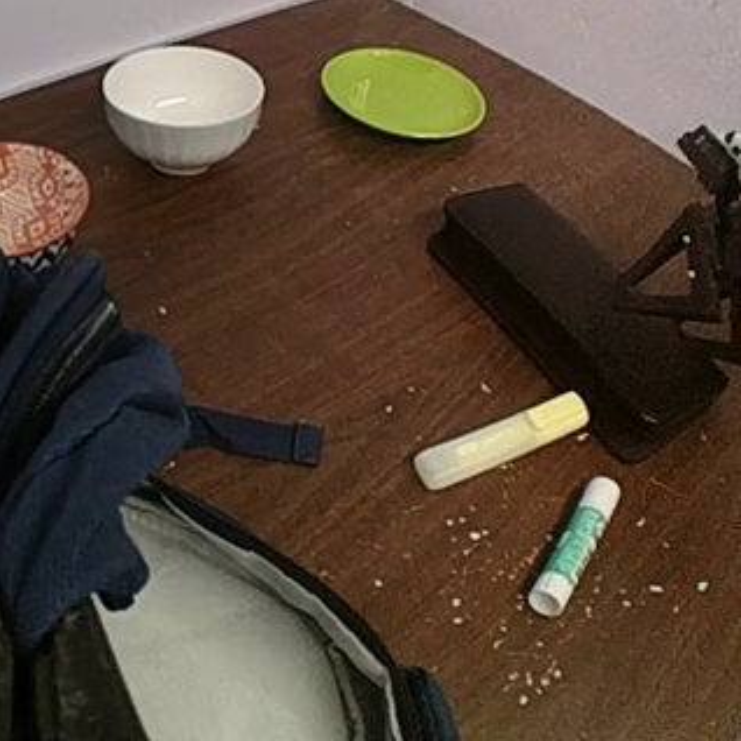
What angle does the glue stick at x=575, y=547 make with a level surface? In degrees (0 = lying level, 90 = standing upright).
0°.
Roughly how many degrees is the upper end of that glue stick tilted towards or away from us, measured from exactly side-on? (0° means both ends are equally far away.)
Away by 38°.
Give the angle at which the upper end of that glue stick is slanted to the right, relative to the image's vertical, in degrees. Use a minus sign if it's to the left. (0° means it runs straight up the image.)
28
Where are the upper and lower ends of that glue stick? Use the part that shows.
x=609, y=478 and x=538, y=613
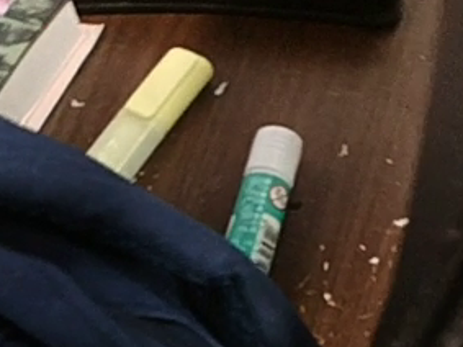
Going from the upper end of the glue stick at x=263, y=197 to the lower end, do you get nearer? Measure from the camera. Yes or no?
Yes.
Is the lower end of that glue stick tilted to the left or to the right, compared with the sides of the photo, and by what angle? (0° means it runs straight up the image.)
Left by 16°.
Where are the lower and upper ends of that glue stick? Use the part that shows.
x=243, y=268 and x=283, y=126
